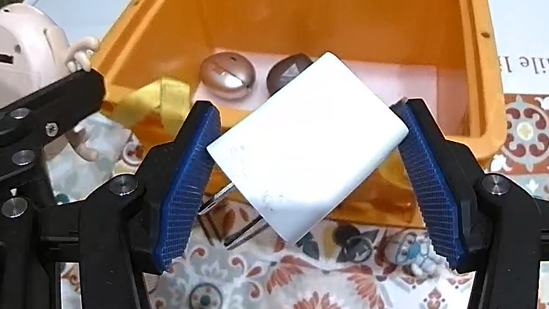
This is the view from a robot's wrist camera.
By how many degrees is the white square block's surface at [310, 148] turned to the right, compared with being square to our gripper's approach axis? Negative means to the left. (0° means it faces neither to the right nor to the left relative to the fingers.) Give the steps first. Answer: Normal (right, down, forward): [-0.09, -0.14, -0.99]
Fingers: [0.08, -0.59, 0.81]
Result: -1
